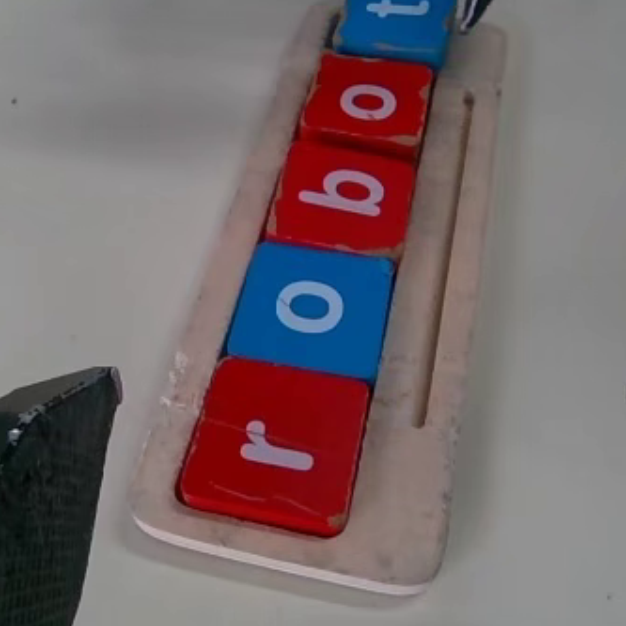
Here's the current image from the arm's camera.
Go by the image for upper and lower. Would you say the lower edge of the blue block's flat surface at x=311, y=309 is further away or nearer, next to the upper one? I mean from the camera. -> nearer
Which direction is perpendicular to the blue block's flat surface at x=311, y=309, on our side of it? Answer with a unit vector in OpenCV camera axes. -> [0.06, -0.56, -0.83]
